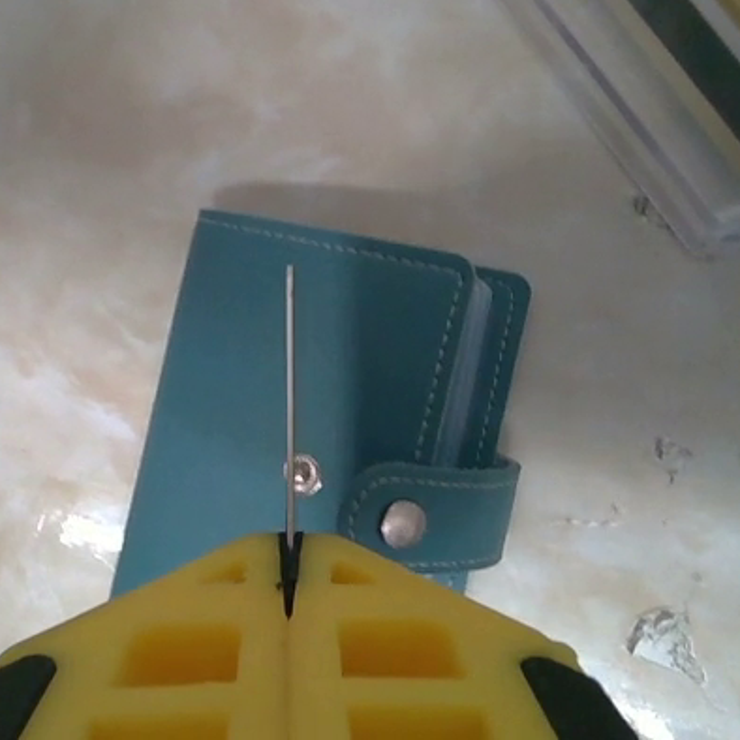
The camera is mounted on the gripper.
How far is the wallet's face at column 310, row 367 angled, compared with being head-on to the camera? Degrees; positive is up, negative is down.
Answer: 1
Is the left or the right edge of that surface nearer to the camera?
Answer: the right edge
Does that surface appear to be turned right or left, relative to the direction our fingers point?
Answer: left
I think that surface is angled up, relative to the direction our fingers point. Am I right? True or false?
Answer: true
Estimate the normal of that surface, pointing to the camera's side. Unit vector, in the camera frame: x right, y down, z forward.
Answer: x=-0.44, y=-0.02, z=-0.90
